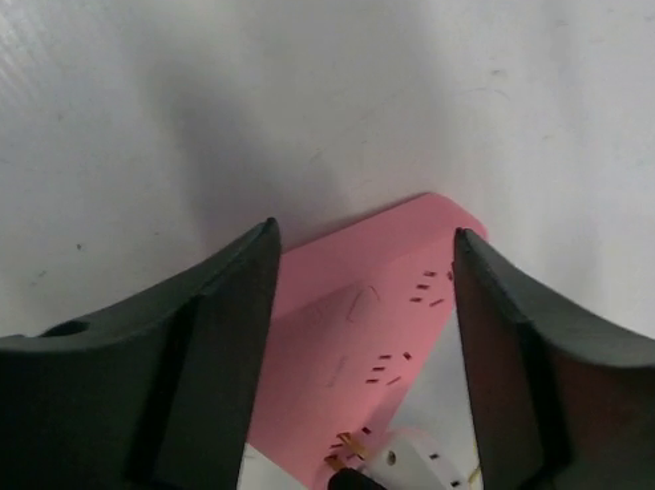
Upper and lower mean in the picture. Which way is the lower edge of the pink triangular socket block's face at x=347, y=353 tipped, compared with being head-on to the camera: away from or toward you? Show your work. Normal (right, down, forward): (0.46, 0.44, -0.77)
Result: Away from me.
